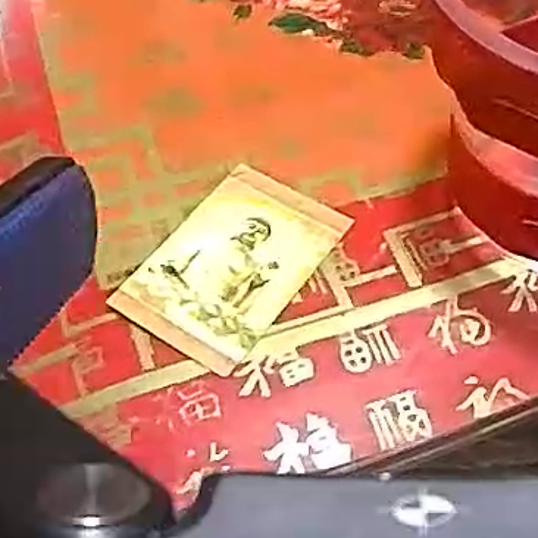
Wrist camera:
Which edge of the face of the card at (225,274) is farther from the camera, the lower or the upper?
upper
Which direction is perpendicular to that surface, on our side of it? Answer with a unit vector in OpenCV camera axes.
x=-0.04, y=-0.57, z=-0.82
